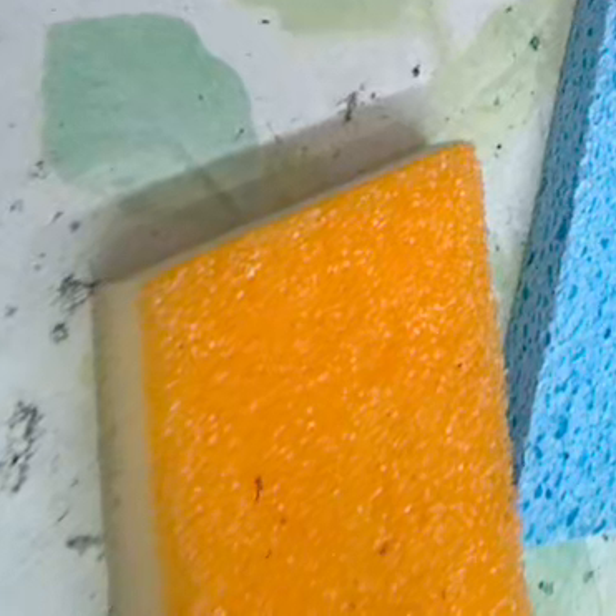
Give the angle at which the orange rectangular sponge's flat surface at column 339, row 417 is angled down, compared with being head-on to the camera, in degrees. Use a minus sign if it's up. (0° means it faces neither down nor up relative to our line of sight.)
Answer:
8
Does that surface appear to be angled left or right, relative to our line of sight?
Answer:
right
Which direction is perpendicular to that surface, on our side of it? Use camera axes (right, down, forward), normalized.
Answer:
(0.57, 0.07, -0.82)
